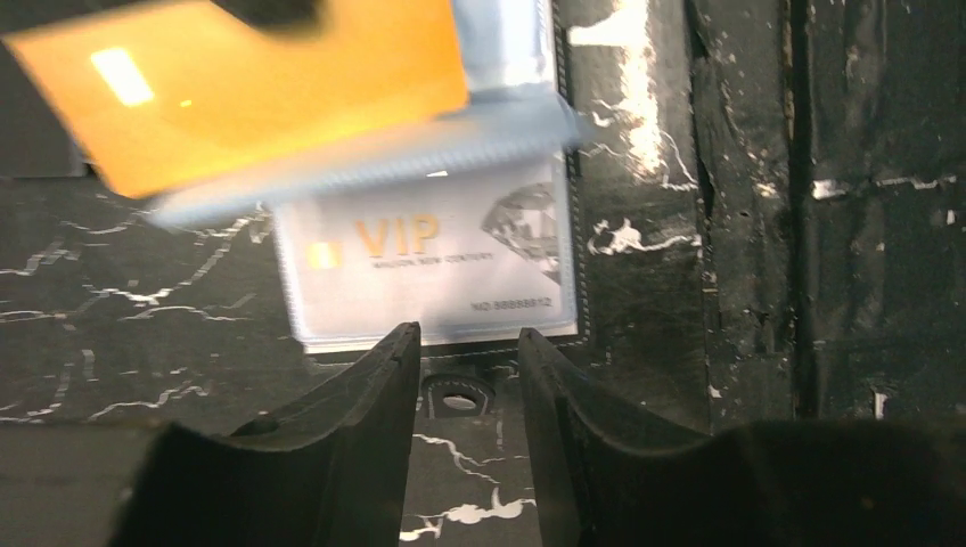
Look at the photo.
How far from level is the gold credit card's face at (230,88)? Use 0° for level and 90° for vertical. 28 deg.
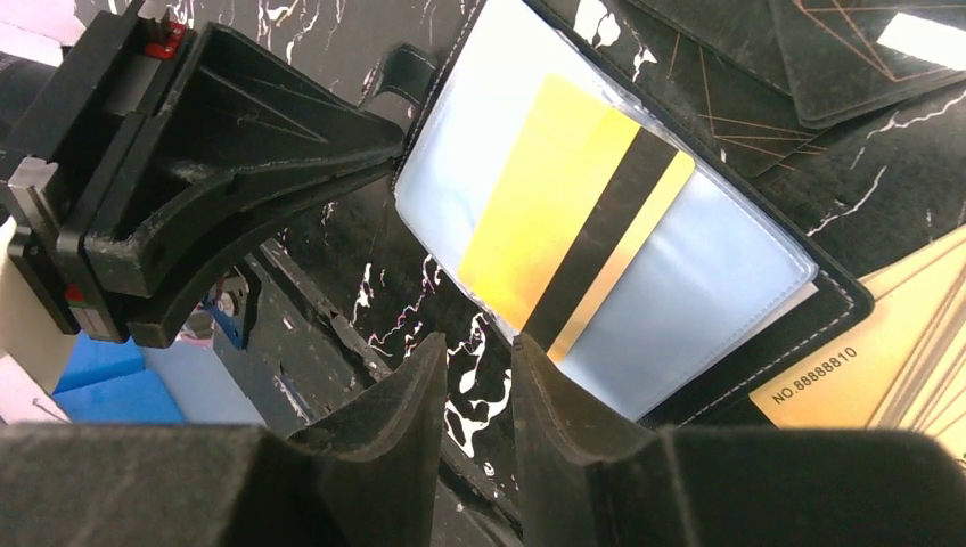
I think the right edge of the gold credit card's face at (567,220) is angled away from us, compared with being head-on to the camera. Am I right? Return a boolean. False
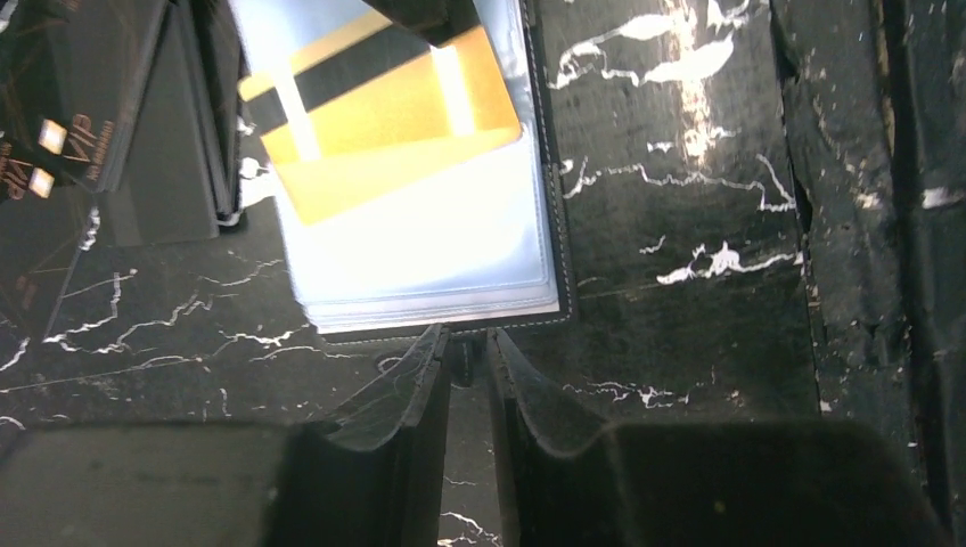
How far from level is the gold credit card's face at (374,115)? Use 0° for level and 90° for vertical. 2 deg.
